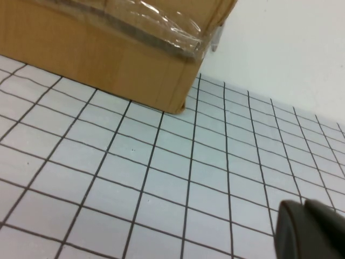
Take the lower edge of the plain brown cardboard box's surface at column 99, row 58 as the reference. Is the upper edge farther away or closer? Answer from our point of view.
closer
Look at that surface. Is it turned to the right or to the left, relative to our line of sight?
left
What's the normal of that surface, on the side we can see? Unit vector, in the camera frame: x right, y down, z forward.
(-0.09, 0.62, -0.78)
